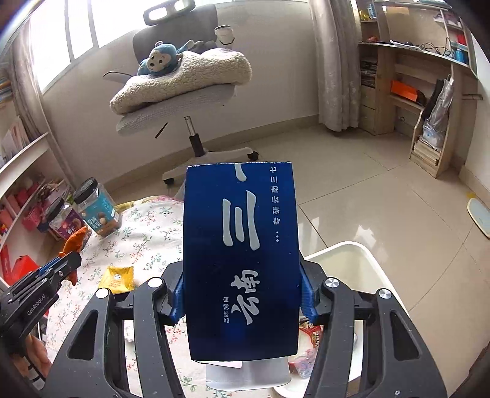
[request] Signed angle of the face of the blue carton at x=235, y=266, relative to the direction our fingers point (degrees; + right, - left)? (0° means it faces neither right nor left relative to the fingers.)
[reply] 3
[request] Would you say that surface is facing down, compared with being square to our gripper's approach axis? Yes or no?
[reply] No.
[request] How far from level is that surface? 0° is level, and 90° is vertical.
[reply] 37°.
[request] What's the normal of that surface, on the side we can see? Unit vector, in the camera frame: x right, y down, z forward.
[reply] x=0.04, y=-0.25, z=-0.97
